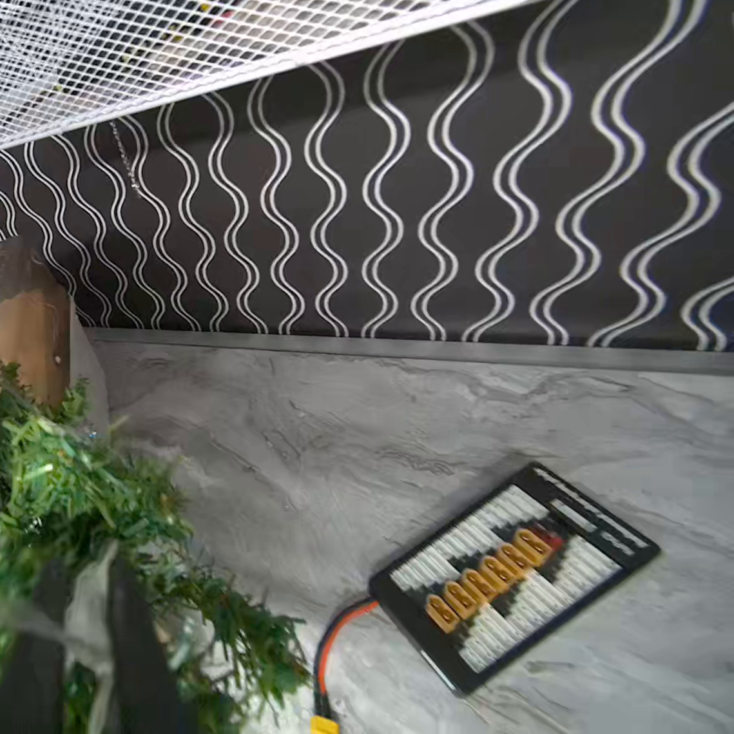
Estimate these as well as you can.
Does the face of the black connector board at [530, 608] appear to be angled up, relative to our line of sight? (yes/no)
Yes
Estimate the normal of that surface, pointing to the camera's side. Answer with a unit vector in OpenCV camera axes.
x=0.03, y=-0.59, z=-0.81
